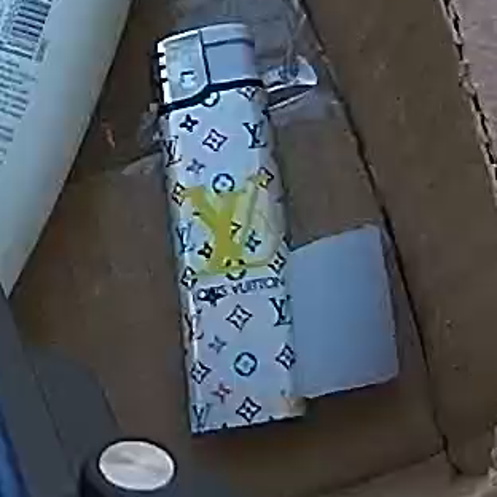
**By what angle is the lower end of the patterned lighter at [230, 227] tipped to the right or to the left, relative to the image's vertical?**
to the right by 6 deg

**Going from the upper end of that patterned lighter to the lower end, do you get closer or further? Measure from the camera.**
closer

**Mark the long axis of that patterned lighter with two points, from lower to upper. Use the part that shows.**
[245, 427] and [203, 26]

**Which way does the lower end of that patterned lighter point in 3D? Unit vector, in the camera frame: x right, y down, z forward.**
x=0.12, y=0.98, z=-0.18

